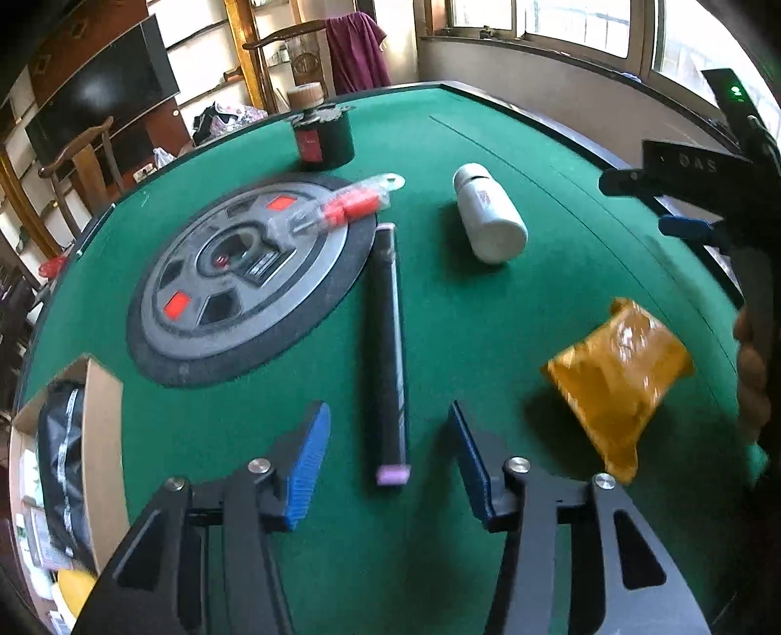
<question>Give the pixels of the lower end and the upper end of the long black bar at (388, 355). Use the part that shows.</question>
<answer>(397, 487) and (380, 223)</answer>
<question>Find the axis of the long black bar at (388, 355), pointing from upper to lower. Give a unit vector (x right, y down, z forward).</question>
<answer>[0.06, 0.82, -0.57]</answer>
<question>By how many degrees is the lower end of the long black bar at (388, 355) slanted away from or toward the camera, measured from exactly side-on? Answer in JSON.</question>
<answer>{"direction": "toward", "degrees": 34}</answer>
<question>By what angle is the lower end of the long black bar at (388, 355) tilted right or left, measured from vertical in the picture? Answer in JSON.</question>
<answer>{"direction": "right", "degrees": 4}</answer>
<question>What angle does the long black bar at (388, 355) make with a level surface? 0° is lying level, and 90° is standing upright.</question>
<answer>1°</answer>
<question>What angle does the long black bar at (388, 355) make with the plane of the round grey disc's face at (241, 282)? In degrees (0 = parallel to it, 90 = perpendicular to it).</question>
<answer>1°</answer>
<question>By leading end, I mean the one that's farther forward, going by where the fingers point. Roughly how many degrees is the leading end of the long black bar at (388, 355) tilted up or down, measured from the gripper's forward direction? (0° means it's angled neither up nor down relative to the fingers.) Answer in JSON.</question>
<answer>{"direction": "up", "degrees": 42}</answer>
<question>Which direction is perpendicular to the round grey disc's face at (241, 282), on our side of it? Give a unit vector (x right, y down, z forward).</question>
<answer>[-0.09, -0.57, -0.82]</answer>
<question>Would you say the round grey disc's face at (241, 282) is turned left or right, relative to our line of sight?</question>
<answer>left</answer>
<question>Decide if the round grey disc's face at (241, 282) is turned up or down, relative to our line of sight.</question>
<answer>up</answer>
